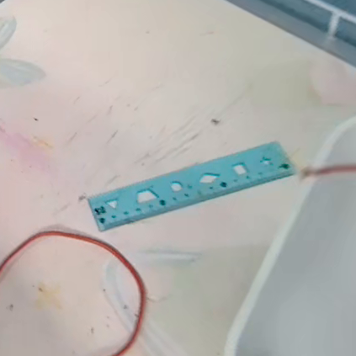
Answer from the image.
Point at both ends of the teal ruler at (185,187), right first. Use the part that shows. (288,156) and (92,216)
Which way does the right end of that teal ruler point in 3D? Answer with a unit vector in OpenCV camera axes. (0.91, -0.31, 0.27)
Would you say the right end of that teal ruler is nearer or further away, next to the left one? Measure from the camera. Further away.
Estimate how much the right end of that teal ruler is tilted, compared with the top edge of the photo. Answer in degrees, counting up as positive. 17
